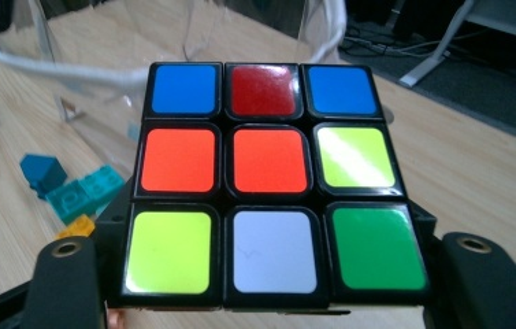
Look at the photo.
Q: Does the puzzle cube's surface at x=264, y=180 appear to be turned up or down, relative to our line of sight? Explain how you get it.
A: Normal (right, down, forward): [0.08, -0.45, -0.89]
Result: up
